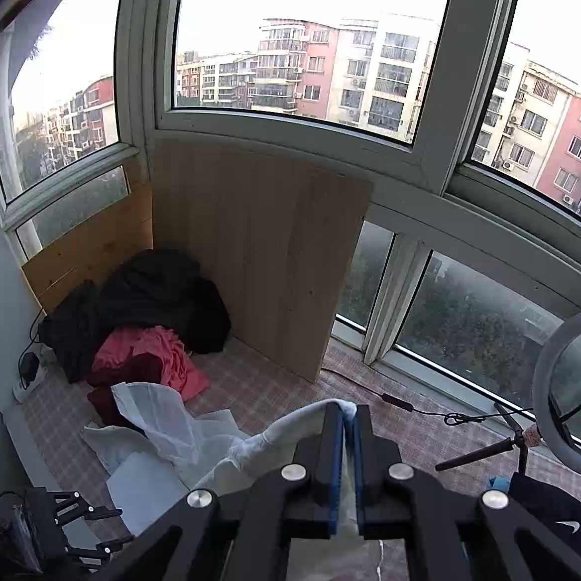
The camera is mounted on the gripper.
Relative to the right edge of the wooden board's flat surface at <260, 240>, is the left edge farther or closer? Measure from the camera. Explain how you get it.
Normal (right, down, forward): x=-0.56, y=0.36, z=-0.75
Result: farther

